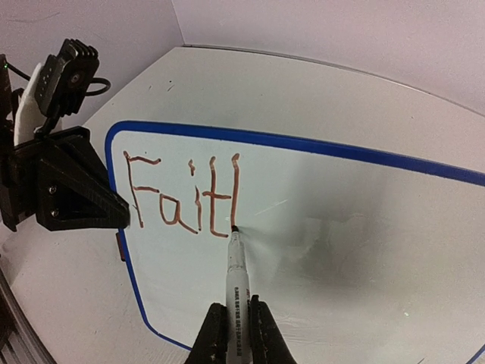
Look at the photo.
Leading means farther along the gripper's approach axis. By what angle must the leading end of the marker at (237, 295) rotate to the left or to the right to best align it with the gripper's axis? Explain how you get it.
Ends: upper (235, 226); lower (238, 363)
Axis, lower to upper (right, down, forward): [-0.03, -0.35, 0.94]
Fingers: [-0.02, -0.44, 0.90]
Result: Turn it 1 degree right.

